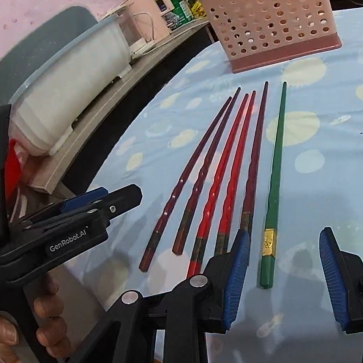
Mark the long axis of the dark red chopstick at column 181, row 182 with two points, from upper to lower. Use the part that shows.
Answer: column 231, row 97 and column 142, row 271
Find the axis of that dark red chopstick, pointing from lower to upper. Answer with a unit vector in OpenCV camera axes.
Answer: [0.43, -0.81, 0.40]
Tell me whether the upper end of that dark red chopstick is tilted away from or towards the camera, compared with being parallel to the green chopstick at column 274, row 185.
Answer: towards
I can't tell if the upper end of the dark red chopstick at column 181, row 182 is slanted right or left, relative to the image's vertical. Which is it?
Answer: right
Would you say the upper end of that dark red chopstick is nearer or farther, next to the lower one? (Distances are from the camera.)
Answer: farther
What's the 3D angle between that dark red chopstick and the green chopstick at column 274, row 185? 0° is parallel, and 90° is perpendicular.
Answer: 11°
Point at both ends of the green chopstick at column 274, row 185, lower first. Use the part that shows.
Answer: column 265, row 288 and column 285, row 82
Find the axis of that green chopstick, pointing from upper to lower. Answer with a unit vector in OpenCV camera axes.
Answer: [-0.31, 0.78, -0.54]
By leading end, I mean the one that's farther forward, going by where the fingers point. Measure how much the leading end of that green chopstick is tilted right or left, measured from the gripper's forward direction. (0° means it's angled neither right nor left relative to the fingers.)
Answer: right by 3°
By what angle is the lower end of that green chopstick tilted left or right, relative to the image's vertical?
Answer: left by 5°
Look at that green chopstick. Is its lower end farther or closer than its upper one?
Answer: closer
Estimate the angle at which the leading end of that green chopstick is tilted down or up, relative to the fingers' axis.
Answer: up by 36°
